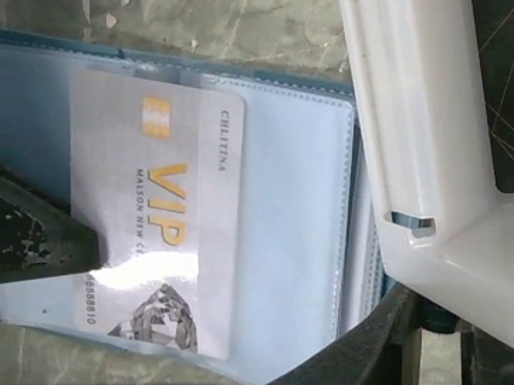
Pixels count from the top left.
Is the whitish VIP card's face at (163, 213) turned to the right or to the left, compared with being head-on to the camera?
Left
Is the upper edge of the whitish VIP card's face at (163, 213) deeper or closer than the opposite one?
Closer
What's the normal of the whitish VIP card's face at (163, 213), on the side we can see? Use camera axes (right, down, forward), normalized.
(-0.55, 0.19, -0.81)
